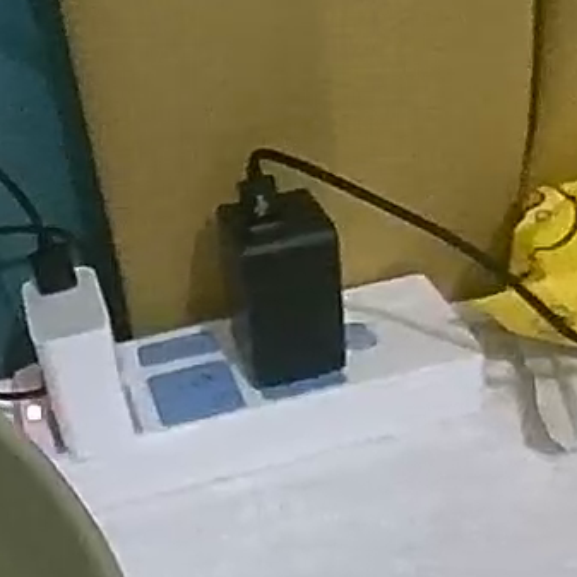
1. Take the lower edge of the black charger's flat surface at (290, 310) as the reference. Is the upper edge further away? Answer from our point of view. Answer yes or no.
No.
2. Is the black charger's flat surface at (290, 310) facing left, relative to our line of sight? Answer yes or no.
No.
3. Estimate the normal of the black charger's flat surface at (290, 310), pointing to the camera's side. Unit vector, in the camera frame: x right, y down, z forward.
(0.21, 0.52, -0.83)
